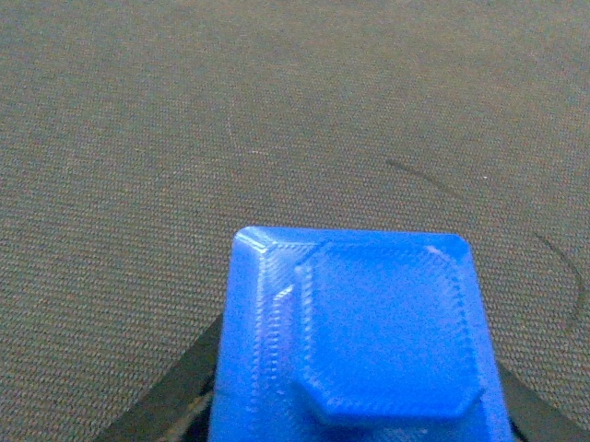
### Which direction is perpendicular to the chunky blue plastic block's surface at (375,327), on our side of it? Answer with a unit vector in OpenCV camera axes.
(0.13, -0.54, -0.83)

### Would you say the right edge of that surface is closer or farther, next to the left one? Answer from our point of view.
Farther.

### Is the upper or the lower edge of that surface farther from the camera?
The upper edge.

